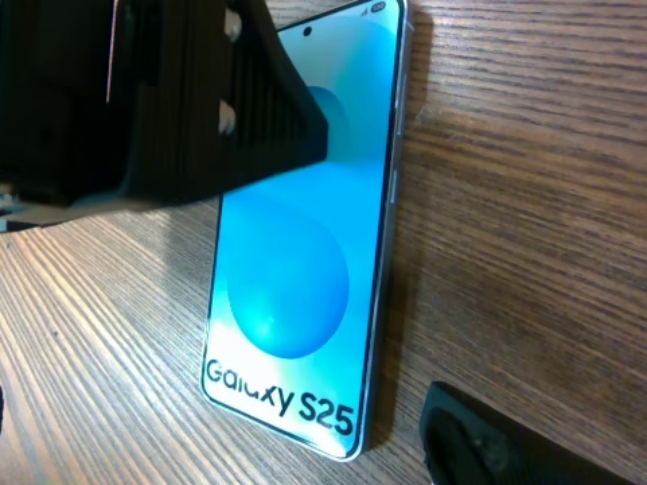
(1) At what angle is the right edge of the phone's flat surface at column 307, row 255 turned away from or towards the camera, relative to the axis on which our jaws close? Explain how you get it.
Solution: Normal (right, down, forward): [-0.49, -0.09, -0.87]
Line between the fingertips: [0.97, 0.01, 0.24]
Result: towards by 43°
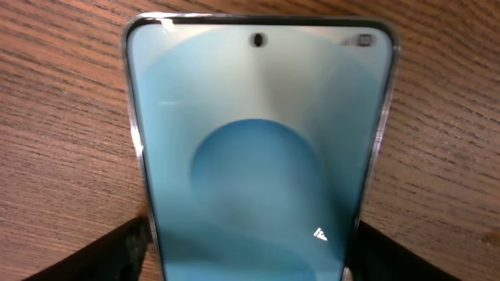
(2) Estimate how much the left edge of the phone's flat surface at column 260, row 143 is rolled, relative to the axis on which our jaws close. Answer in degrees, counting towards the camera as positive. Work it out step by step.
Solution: Normal (right, down, forward): [-0.02, 0.34, -0.94]
Line between the fingertips: [1.00, 0.01, 0.00]
Result: -1
